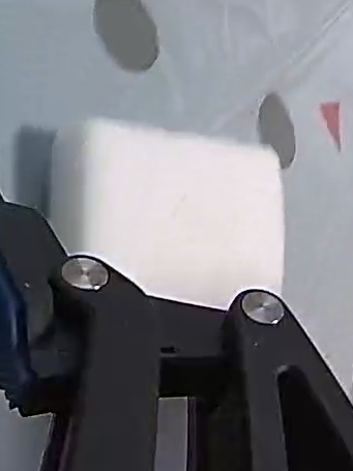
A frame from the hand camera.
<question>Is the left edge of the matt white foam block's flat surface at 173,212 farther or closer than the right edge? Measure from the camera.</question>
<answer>closer</answer>
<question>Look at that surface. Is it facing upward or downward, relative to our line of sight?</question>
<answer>upward</answer>
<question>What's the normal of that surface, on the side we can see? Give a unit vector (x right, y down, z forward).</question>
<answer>x=0.73, y=-0.11, z=-0.67</answer>
